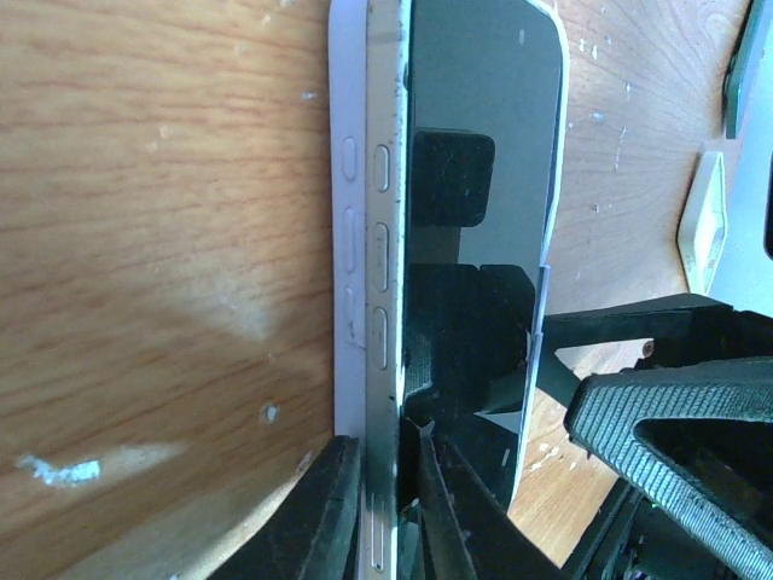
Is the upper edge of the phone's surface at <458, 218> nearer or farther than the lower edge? nearer
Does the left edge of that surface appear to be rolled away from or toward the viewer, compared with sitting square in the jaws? toward
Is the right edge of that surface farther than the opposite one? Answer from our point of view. yes
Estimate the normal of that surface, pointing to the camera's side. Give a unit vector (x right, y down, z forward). (0.74, 0.20, -0.65)
